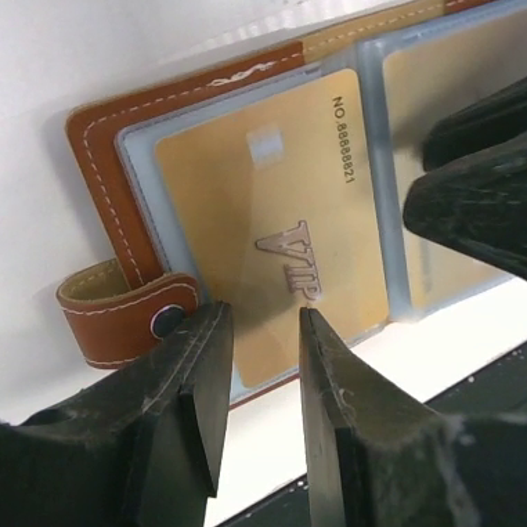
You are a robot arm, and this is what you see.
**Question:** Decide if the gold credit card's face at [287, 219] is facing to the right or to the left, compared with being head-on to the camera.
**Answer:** Right.

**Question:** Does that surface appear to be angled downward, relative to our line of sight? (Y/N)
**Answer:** Y

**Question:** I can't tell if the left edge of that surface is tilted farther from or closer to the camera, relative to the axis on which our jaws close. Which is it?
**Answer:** Closer.

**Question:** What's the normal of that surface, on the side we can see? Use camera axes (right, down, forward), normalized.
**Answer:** x=0.37, y=0.47, z=-0.80

